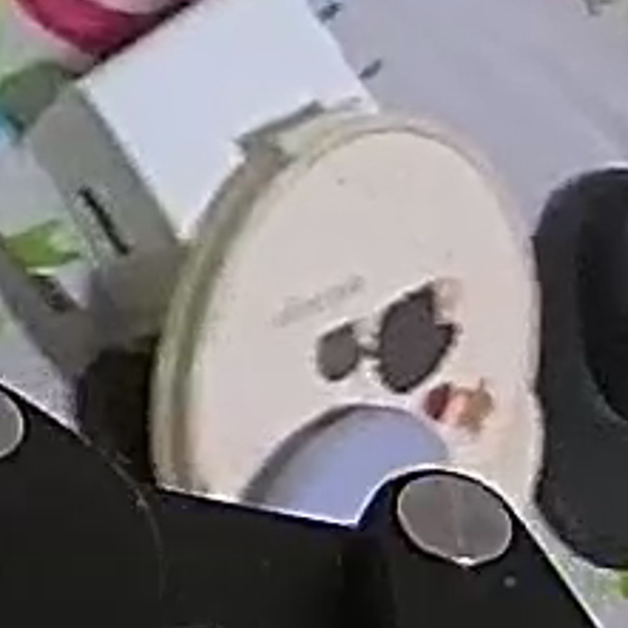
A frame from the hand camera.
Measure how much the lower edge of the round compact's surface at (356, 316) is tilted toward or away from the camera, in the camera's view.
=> 2 deg away
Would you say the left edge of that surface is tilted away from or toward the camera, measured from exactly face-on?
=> Toward
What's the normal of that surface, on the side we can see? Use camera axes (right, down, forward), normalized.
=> [0.67, 0.02, -0.74]
